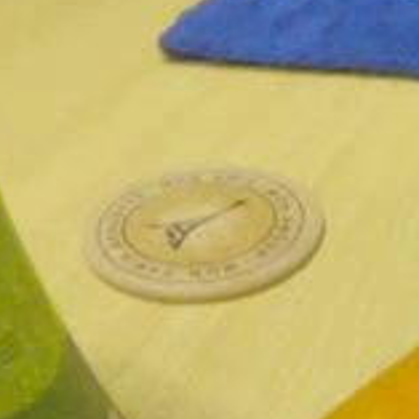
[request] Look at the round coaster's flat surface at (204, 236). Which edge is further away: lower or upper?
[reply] upper
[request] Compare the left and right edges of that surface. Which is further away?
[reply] left
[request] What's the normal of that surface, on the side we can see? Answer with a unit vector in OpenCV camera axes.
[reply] (-0.18, -0.81, -0.55)
